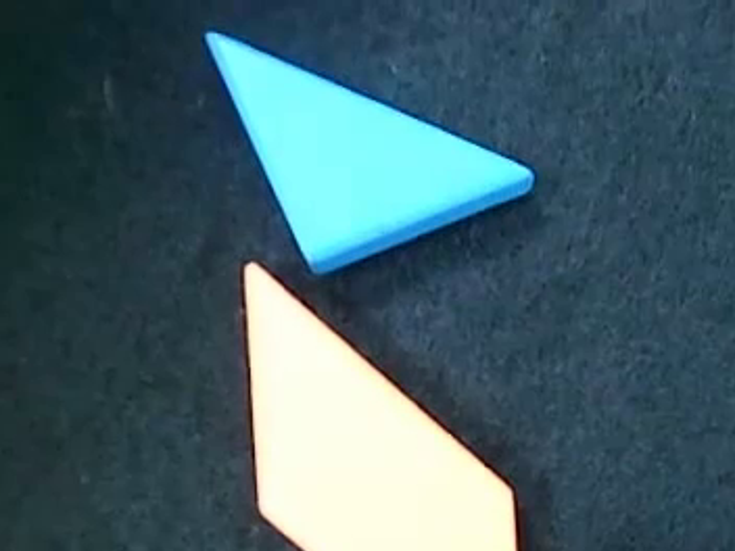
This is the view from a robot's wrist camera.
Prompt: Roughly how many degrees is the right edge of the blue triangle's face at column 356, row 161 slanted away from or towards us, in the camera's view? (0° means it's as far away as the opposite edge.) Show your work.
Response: Normal (right, down, forward): (-0.09, -0.27, -0.96)
Result: towards by 5 deg

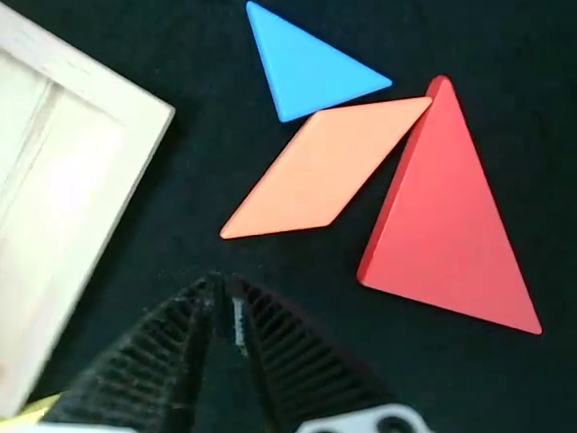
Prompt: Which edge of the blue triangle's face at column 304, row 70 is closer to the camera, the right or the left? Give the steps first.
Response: Normal (right, down, forward): (0.15, 0.16, -0.98)
Result: left

